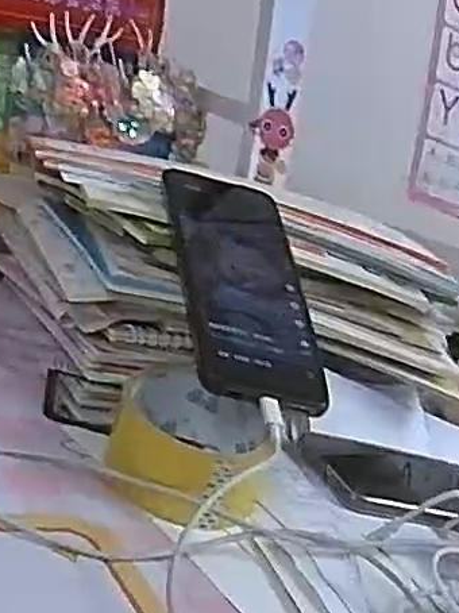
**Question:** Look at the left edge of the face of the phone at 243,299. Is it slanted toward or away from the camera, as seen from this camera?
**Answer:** Toward

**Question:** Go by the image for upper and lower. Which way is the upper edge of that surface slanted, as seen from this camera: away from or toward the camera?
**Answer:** Away

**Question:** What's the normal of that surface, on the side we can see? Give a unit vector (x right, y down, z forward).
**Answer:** [0.38, -0.66, -0.65]

